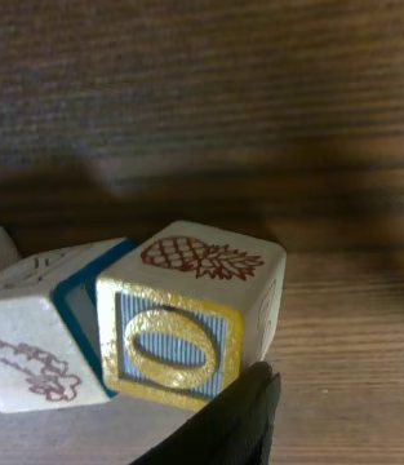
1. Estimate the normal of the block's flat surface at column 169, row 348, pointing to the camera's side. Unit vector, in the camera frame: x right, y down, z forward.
[-0.43, 0.30, -0.85]
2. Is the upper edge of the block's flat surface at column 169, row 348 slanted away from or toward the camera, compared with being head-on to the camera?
Toward the camera
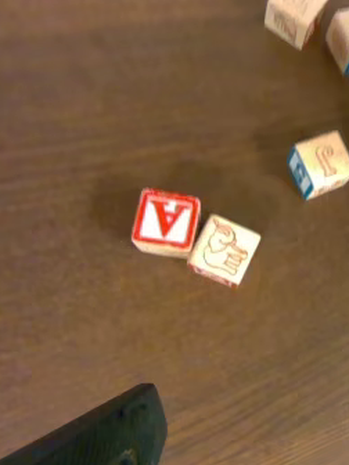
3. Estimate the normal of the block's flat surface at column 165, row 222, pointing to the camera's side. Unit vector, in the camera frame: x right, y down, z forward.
[-0.08, -0.20, -0.98]
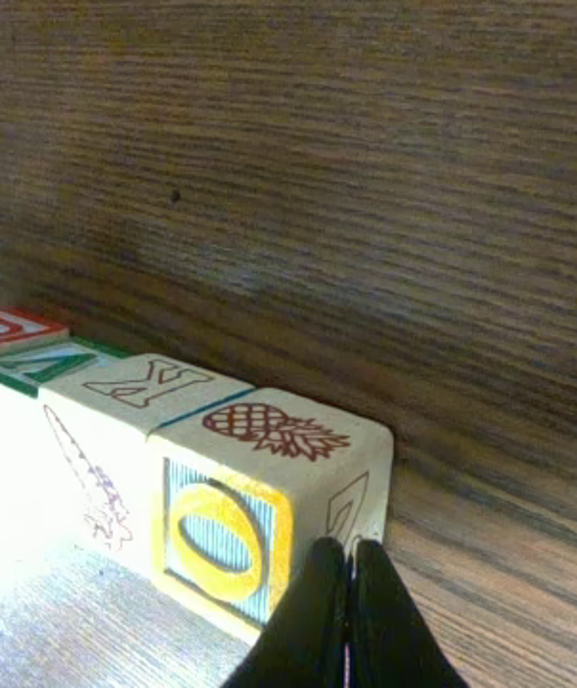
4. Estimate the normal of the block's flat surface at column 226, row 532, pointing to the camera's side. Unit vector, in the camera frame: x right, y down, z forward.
[-0.58, 0.20, -0.79]
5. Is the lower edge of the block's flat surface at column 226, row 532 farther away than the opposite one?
Yep
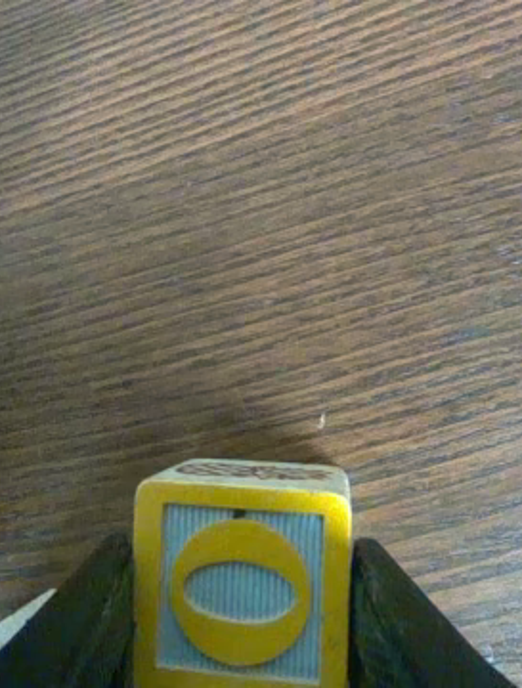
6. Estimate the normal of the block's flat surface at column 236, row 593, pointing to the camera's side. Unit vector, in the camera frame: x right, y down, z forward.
[-0.06, -0.12, -0.99]
